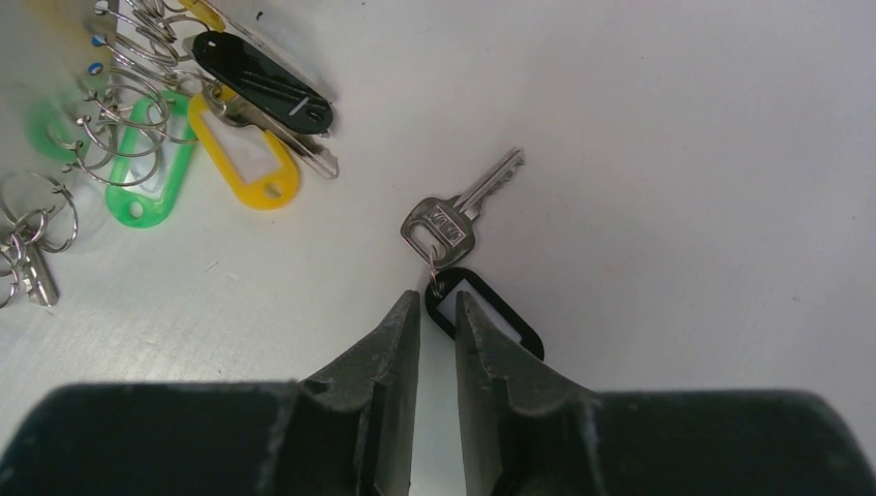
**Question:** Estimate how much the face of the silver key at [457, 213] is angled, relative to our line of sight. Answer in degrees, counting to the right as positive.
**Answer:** 4

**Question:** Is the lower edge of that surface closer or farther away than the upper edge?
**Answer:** closer

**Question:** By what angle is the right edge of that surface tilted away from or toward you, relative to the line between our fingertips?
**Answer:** 1 degree away

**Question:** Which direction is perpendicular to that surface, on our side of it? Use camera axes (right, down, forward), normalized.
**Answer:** (0.02, -0.13, -0.99)

